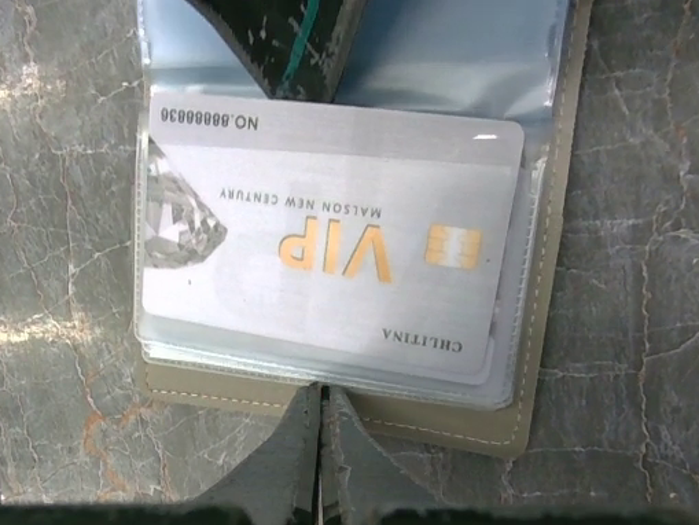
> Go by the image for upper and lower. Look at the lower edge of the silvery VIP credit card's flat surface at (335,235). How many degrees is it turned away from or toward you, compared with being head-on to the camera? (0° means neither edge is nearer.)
away by 3°
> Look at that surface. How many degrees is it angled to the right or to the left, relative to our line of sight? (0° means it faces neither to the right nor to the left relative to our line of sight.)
left by 13°
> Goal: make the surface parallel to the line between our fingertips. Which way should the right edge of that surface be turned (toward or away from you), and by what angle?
turn it away from me by 13°
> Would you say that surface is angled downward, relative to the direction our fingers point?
no
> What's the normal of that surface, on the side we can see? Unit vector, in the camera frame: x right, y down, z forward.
x=-0.20, y=0.10, z=-0.98
